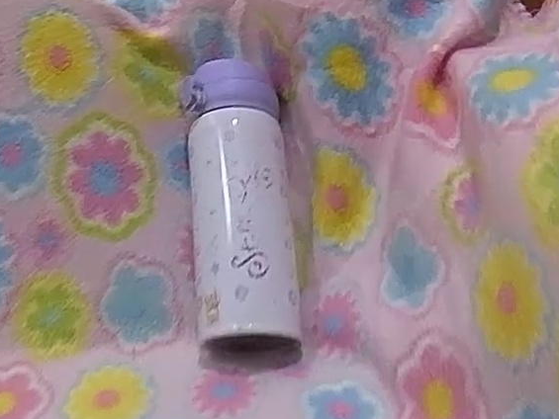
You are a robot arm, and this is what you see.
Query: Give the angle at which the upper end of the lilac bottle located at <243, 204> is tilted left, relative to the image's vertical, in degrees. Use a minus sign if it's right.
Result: 4
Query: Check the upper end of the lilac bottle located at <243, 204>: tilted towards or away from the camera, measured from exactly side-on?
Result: away
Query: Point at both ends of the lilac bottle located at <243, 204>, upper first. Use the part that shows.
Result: <229, 59> and <251, 351>
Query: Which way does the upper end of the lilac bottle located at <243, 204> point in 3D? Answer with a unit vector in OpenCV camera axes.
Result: (-0.06, -0.91, 0.40)
